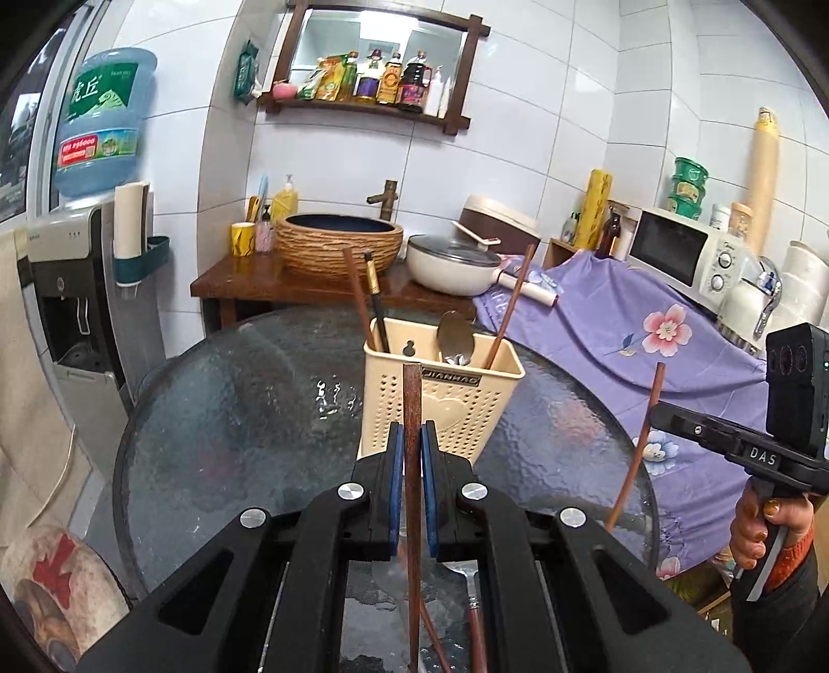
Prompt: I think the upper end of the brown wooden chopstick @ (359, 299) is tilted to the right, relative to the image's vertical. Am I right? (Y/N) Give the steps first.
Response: Ends: upper (346, 246); lower (373, 351)
Result: N

